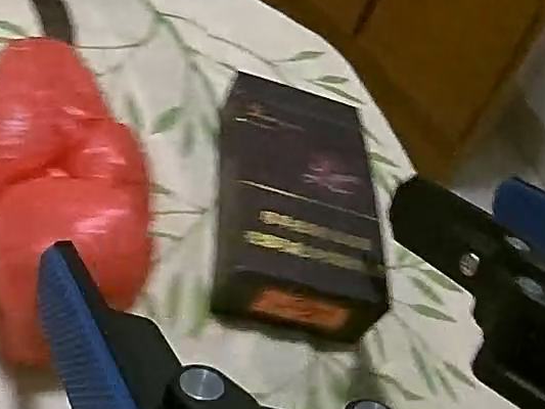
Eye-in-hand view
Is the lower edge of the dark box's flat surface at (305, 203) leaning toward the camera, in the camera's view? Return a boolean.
True

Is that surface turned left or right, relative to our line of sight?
Right.

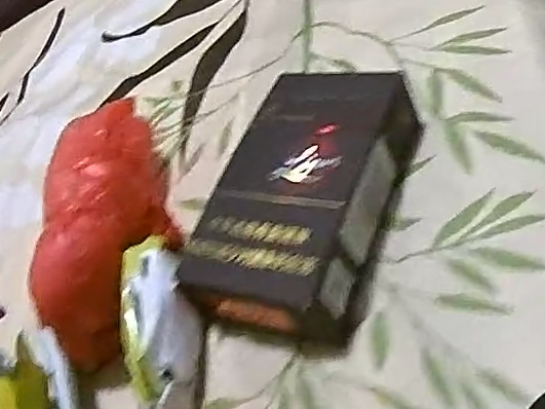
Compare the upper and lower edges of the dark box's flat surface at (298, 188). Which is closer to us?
Lower.

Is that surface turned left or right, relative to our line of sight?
Left.

